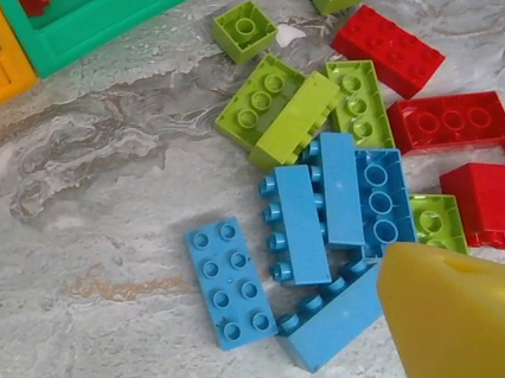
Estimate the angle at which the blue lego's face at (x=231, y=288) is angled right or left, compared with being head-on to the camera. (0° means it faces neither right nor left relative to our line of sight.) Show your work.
Normal (right, down, forward): (0.18, -0.25, -0.95)
Result: 8 degrees right
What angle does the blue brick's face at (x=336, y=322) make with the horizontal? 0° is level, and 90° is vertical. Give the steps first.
Normal (right, down, forward): (0.19, -0.23, -0.96)
Up: (0.18, -0.23, -0.96)
Result: 0 degrees
